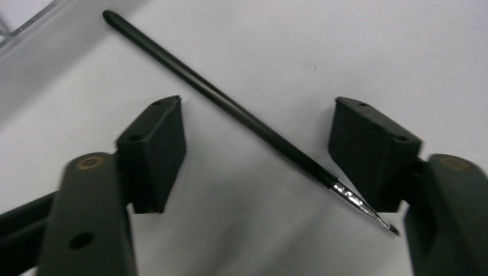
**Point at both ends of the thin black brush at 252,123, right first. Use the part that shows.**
399,233 and 103,11

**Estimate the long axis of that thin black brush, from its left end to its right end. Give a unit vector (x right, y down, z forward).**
[0.80, 0.60, 0.05]

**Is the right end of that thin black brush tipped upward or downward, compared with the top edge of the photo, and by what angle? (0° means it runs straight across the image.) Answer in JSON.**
{"direction": "down", "degrees": 37}

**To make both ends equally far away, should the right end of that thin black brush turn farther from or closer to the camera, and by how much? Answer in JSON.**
{"turn": "closer", "degrees": 4}

